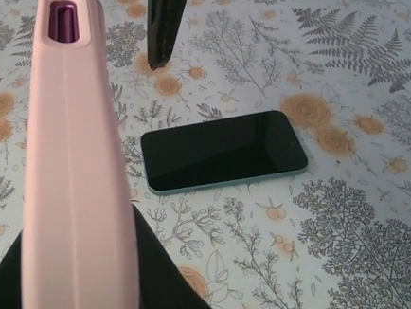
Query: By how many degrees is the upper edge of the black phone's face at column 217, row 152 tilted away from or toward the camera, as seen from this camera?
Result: away from the camera by 33°
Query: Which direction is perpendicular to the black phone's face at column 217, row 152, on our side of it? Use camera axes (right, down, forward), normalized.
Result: x=0.01, y=-0.54, z=-0.84
